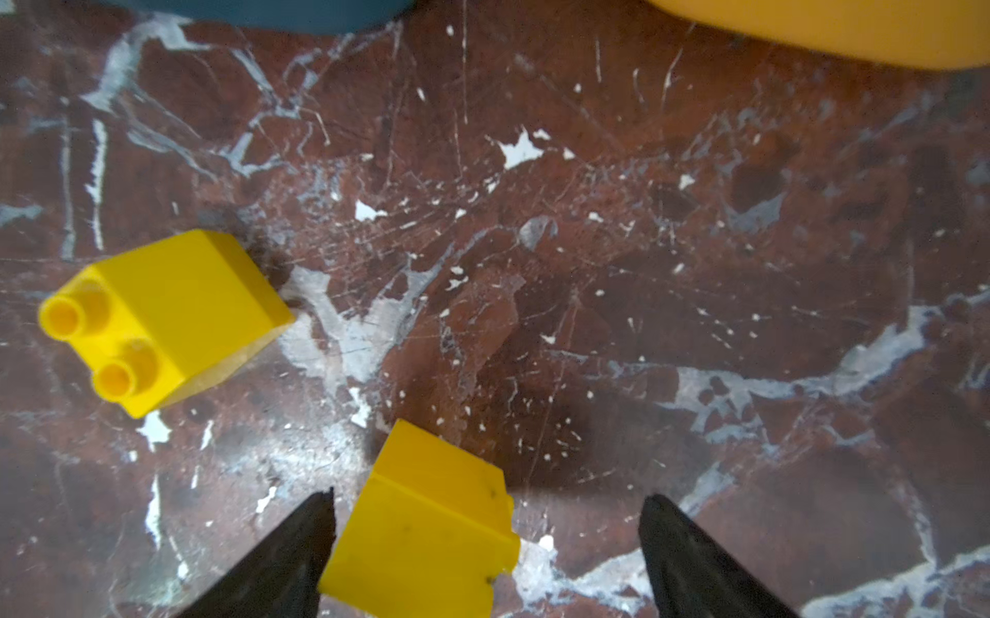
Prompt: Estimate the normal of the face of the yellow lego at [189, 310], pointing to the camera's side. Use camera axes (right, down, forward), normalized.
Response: [0.65, -0.35, -0.68]

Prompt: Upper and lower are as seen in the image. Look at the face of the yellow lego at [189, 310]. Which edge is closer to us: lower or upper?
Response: Lower

